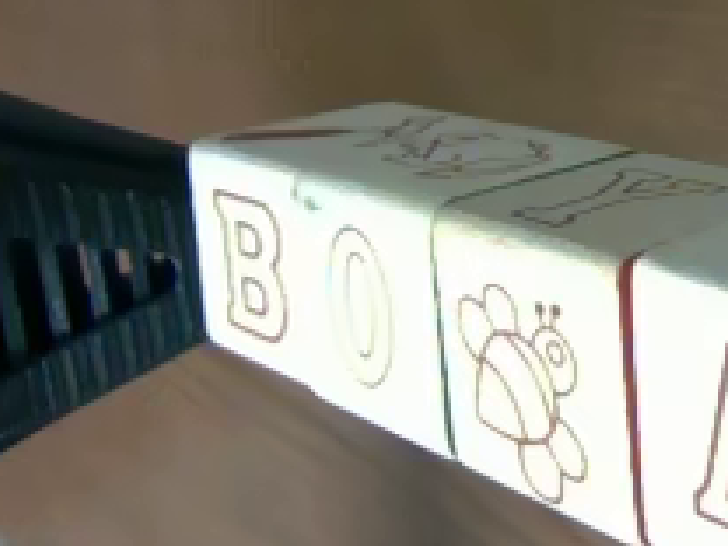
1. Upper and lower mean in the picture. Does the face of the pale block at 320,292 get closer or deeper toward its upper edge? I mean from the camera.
closer
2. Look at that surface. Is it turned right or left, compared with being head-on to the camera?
left
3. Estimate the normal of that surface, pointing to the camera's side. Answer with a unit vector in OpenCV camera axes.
x=-0.87, y=0.22, z=-0.44
